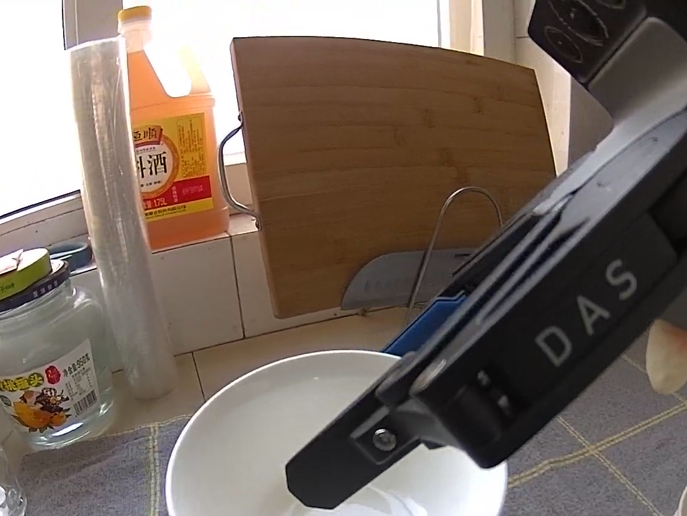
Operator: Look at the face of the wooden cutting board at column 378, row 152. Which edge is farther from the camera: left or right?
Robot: The right edge.
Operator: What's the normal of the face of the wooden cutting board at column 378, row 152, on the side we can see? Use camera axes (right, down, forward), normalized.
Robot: (0.43, -0.06, -0.90)
